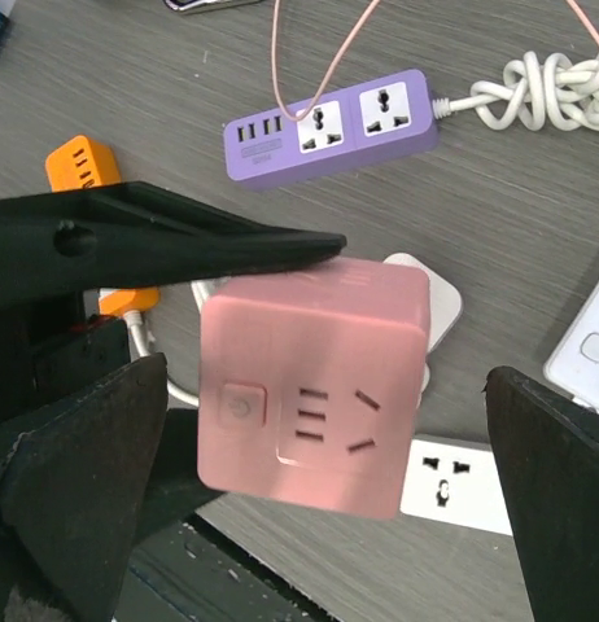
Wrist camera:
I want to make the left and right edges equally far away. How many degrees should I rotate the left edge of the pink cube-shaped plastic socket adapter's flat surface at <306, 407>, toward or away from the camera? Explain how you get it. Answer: Normal (right, down, forward): (-0.19, 0.26, -0.95)
Result: turn it 11 deg toward the camera
